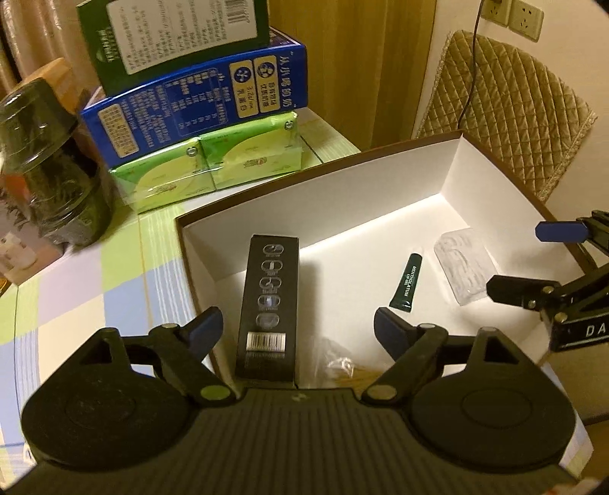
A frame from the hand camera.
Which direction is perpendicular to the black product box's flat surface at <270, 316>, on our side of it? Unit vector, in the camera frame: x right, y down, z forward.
[0.01, -0.56, -0.83]
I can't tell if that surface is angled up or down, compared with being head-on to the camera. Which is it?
up
